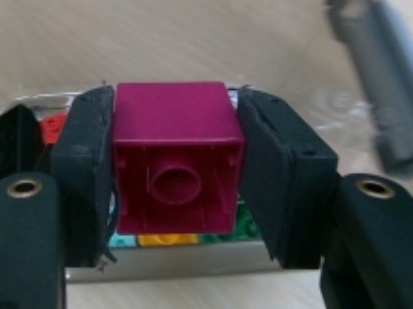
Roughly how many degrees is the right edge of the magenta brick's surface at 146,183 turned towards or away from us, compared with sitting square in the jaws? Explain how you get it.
Normal (right, down, forward): [0.15, 0.51, -0.85]
Line between the fingertips: [0.99, -0.01, 0.16]
Result: 0°
